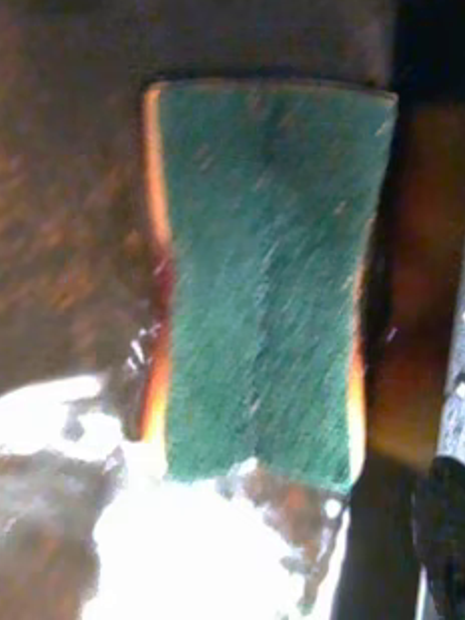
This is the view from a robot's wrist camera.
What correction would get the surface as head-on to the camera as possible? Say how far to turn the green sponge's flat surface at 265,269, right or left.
turn it 5° left

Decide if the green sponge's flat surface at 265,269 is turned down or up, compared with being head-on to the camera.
down

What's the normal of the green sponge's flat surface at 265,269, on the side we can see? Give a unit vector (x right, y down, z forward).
[0.03, 0.24, -0.97]

